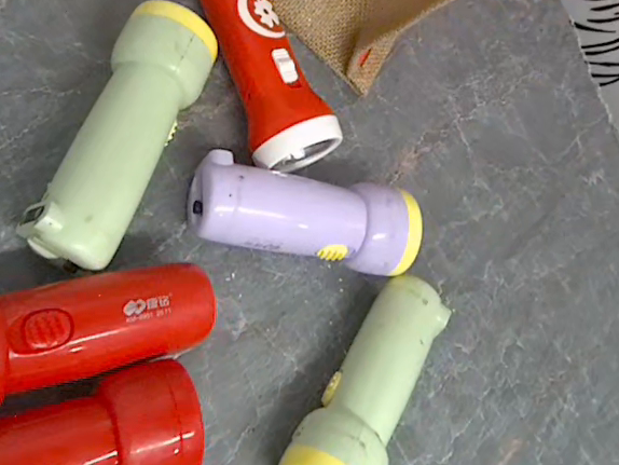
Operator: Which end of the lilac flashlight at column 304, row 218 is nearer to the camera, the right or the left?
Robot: Left
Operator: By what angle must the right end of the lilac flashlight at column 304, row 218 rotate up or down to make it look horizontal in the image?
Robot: Turn it up by 12°
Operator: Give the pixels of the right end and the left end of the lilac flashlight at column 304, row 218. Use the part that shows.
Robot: column 420, row 242 and column 188, row 194
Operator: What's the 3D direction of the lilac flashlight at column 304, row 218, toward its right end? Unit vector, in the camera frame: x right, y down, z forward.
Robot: [0.86, 0.16, 0.48]
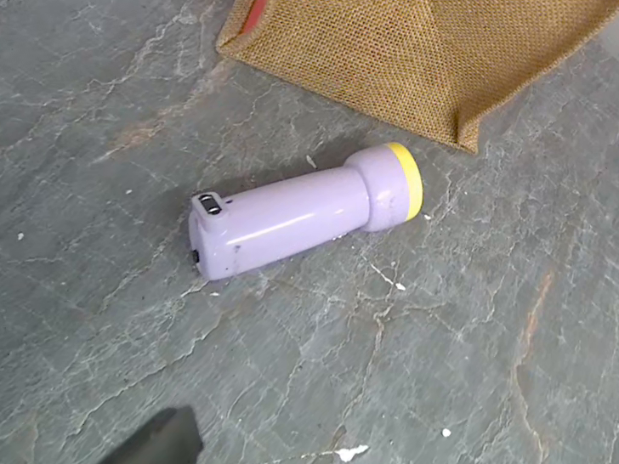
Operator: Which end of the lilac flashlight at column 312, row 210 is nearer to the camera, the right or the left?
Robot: Left
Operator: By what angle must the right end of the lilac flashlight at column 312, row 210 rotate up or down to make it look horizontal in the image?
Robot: Turn it down by 18°
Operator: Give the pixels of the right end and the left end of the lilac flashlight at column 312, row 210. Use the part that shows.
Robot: column 420, row 176 and column 192, row 249
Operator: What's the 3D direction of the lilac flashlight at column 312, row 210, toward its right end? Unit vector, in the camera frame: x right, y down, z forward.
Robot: [0.91, -0.27, 0.32]
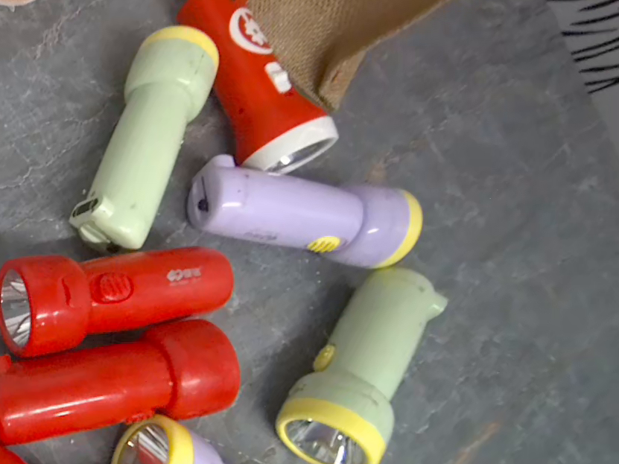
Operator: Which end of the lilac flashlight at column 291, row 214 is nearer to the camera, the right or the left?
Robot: Left
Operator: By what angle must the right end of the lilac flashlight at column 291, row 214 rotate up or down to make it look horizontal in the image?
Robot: Turn it up by 11°
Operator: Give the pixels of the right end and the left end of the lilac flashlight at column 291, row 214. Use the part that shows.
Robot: column 417, row 239 and column 189, row 193
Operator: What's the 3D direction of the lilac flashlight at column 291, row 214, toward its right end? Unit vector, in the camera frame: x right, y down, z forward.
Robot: [0.73, 0.20, 0.65]
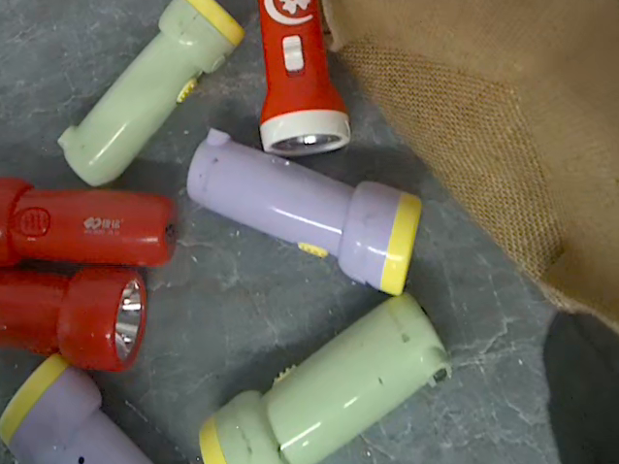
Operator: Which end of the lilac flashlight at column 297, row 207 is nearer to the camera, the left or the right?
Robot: Right
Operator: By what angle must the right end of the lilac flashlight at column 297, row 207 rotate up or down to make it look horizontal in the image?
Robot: Turn it up by 22°
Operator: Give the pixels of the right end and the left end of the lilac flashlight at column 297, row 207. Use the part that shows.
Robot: column 411, row 254 and column 190, row 163
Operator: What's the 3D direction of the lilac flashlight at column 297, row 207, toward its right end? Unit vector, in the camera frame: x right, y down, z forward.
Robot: [0.92, 0.33, -0.20]
